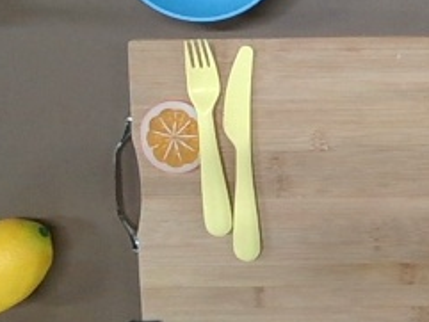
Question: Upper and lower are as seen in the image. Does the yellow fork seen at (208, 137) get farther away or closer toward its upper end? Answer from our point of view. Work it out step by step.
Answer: Ends: upper (197, 39); lower (220, 236)
Axis, lower to upper (right, down, forward): x=-0.13, y=-0.98, z=-0.18
Result: closer

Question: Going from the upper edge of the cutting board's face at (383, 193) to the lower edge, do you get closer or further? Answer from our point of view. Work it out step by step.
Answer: Normal (right, down, forward): x=-0.26, y=0.22, z=-0.94
Result: further

